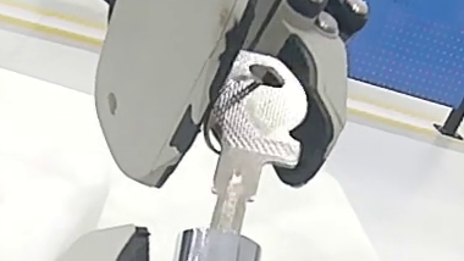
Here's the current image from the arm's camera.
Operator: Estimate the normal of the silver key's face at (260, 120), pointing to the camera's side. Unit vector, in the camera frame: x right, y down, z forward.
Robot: x=0.36, y=-0.47, z=-0.81
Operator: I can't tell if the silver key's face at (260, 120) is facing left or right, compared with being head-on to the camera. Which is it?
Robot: right
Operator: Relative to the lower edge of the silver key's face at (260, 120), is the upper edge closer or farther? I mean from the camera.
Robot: farther
